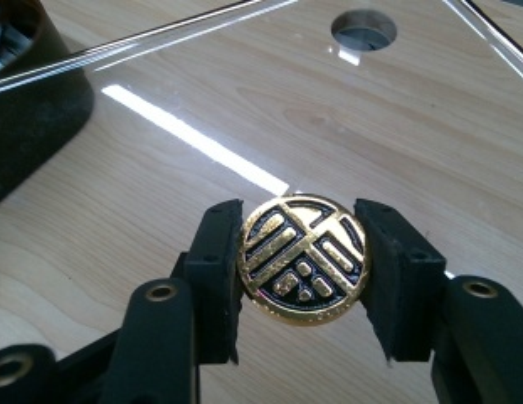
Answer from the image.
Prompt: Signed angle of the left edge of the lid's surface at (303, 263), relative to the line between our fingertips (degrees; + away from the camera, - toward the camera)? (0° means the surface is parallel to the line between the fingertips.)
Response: 6

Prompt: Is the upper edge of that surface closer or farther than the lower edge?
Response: Farther.

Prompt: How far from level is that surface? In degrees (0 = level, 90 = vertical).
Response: 3 degrees.

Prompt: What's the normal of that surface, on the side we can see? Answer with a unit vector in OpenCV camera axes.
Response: x=-0.11, y=-0.46, z=-0.88

